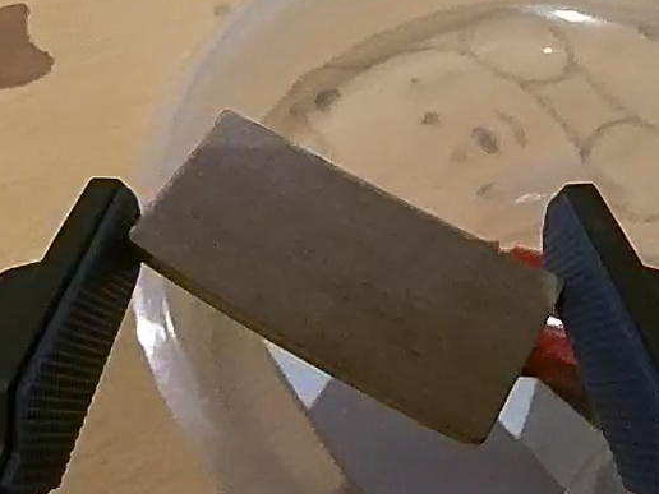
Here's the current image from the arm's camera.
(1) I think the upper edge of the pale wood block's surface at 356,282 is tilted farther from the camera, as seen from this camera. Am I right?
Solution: yes
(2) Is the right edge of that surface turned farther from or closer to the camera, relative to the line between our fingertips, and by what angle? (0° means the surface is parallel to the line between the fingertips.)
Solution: closer by 3°
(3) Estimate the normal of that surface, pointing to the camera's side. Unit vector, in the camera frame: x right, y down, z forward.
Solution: [-0.05, -0.38, -0.92]
